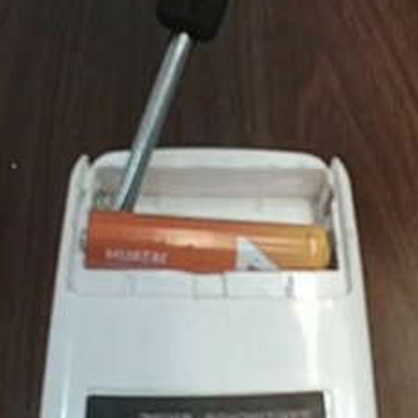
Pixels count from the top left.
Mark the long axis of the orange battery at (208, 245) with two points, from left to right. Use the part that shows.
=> (85, 241) and (331, 247)
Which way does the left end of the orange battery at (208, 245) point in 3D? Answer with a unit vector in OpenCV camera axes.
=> [-1.00, -0.03, 0.00]
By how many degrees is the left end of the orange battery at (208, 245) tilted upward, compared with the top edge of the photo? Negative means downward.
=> 1
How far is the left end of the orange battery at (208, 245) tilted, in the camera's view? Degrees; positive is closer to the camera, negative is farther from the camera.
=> 0
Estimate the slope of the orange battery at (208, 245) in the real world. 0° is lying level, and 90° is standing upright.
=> 12 deg
